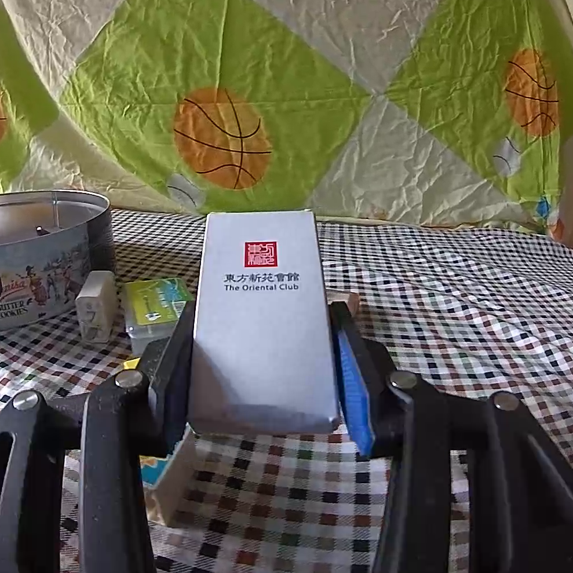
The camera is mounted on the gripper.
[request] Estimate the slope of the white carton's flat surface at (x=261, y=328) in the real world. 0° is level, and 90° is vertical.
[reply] 33°.
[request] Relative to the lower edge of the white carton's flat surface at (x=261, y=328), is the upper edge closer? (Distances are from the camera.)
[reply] No.
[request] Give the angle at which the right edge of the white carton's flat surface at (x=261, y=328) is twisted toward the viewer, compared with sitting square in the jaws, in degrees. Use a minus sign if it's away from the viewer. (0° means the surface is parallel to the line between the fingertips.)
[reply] 1
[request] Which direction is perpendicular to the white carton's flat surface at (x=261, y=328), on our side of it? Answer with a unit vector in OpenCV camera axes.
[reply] x=0.04, y=-0.54, z=-0.84
